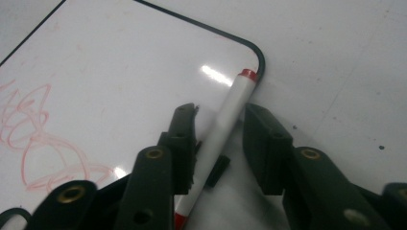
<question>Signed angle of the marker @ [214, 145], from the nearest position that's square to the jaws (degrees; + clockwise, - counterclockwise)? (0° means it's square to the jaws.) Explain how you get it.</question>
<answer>Ends: upper [249, 69]; lower [175, 229]
Axis, lower to upper (right, down, forward): [0.43, -0.88, 0.21]
Fingers: [-0.01, -0.31, 0.95]
Result: 29</answer>
